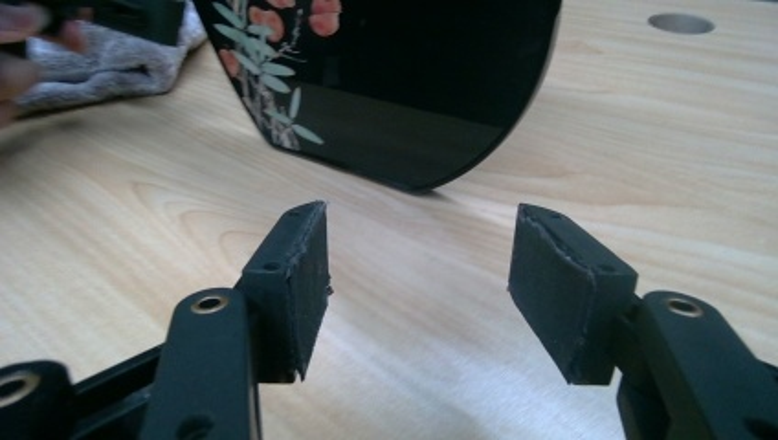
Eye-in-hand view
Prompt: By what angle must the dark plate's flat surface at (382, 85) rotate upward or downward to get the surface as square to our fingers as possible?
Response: Turn it upward by 25°.

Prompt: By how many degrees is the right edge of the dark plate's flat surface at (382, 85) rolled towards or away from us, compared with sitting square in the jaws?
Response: Towards us by 31°.

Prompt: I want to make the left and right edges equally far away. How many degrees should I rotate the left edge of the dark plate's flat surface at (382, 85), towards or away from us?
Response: Turn it towards us by 34°.

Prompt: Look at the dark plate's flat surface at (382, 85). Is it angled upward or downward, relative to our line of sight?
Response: Downward.

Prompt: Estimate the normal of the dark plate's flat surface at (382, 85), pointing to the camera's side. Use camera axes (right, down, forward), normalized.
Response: (-0.52, 0.58, -0.63)

